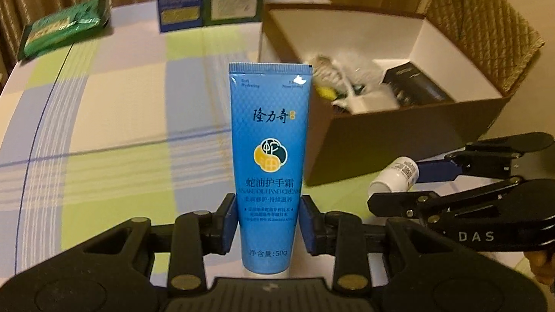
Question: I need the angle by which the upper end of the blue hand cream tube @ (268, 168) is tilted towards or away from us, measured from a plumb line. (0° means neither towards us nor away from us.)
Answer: Away by 33°

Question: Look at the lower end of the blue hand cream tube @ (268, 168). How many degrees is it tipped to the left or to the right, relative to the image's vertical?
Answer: 0°

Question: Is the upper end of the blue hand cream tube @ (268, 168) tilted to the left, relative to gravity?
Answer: Yes

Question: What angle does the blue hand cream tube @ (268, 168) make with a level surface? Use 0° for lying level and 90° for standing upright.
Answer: 56°

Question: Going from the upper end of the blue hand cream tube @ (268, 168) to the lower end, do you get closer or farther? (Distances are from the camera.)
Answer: Farther

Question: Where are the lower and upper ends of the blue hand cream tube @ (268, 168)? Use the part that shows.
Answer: (268, 274) and (268, 63)

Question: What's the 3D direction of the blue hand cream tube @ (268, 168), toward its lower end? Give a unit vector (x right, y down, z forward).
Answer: x=-0.01, y=0.94, z=0.34

